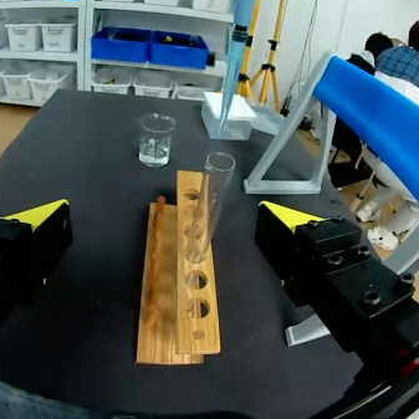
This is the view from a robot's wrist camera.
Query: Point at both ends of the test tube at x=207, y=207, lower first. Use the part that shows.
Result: x=191, y=261 and x=222, y=152
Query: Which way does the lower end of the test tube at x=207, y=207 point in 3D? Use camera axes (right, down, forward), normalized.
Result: [-0.18, 0.67, 0.72]
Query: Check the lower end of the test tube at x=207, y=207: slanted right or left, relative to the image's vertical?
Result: left
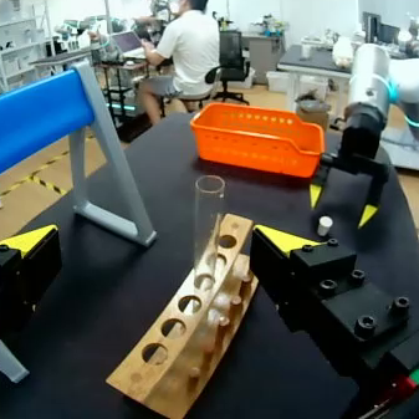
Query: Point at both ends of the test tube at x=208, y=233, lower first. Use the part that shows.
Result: x=202, y=290 and x=211, y=175
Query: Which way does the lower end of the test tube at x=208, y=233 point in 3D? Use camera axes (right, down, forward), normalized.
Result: [-0.03, 0.73, 0.68]
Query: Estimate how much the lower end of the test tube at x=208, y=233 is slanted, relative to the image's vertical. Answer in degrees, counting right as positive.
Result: -4
